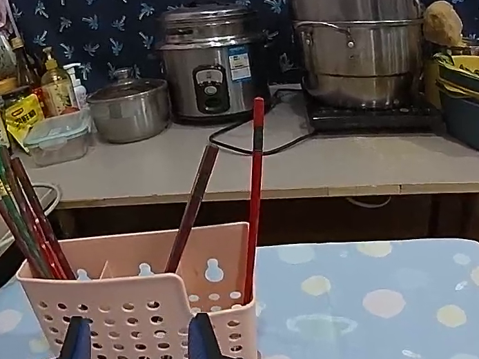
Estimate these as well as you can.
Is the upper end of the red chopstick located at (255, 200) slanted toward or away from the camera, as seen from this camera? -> Toward.
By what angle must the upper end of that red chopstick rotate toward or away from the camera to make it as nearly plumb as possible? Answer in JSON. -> {"turn": "toward", "degrees": 15}
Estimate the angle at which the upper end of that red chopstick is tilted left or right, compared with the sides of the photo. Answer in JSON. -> {"direction": "right", "degrees": 3}
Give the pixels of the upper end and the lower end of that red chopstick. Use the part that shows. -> (258, 97) and (246, 304)
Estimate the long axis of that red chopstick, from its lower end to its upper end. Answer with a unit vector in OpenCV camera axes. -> (0.05, -0.99, -0.16)
